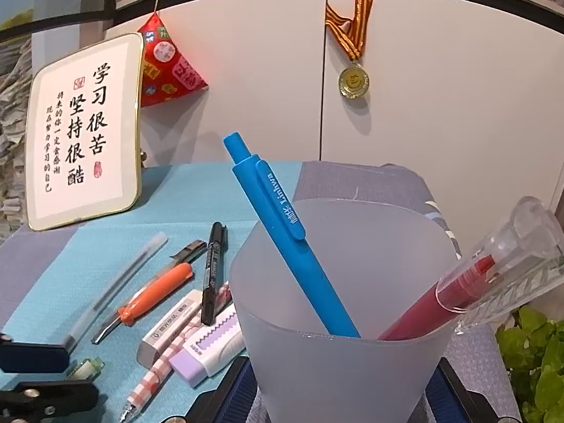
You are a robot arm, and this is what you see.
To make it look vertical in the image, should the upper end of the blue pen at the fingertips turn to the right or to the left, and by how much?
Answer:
turn it 29 degrees right
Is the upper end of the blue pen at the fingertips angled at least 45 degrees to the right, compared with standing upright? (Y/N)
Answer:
N
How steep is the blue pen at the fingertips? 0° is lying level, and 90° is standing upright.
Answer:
55 degrees
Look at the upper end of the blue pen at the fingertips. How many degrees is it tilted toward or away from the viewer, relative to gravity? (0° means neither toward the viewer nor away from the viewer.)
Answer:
24 degrees away
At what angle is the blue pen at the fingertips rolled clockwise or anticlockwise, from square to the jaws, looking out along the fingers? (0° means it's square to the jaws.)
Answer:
27 degrees anticlockwise
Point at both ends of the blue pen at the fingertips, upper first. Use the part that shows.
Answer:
[232, 133] and [348, 343]
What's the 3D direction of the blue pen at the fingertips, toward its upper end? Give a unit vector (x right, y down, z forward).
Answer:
(-0.48, -0.87, -0.04)
